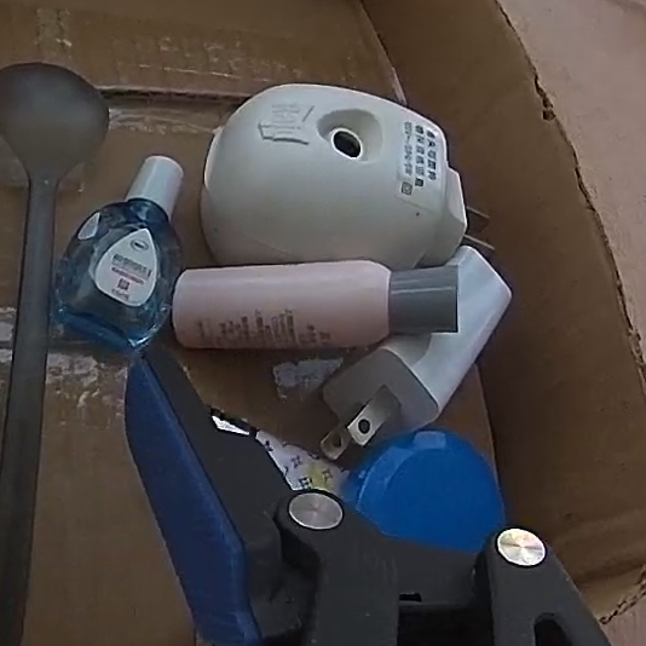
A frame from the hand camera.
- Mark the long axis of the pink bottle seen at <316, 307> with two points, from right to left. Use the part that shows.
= <459, 298> and <172, 312>
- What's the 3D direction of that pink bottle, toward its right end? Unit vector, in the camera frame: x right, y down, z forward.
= x=0.98, y=-0.02, z=-0.18
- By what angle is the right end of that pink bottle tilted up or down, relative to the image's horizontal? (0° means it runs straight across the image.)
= up by 3°
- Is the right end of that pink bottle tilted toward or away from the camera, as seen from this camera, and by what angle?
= toward the camera by 12°
